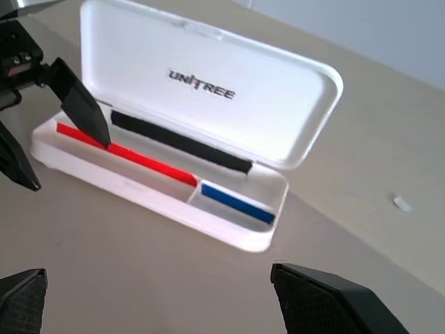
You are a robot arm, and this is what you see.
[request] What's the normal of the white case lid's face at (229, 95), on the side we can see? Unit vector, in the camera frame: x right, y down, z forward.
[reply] x=-0.28, y=0.55, z=-0.79
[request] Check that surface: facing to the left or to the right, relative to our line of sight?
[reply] left
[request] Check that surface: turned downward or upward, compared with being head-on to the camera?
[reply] down
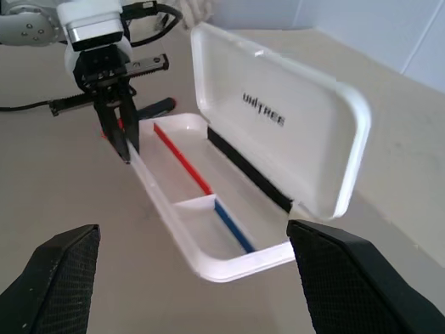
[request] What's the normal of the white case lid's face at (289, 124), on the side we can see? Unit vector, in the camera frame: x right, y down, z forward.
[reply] x=-0.87, y=0.27, z=-0.41
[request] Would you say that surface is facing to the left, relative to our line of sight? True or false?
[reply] true
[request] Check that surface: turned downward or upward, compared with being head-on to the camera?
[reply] down
